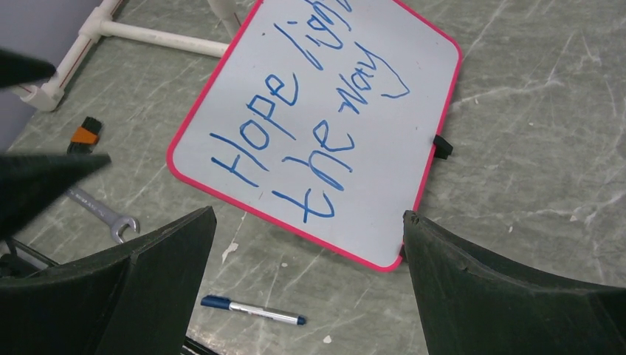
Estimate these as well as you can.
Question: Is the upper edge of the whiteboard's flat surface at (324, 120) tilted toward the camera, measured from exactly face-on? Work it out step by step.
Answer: Normal (right, down, forward): [0.33, -0.17, -0.93]
Result: No.

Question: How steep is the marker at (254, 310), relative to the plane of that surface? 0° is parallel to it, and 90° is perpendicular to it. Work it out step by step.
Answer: Ends: right (306, 321); left (201, 298)
Axis, left to right (right, down, forward): [0.97, 0.11, -0.23]
Other normal: [0.33, -0.17, -0.93]
Result: 31°.

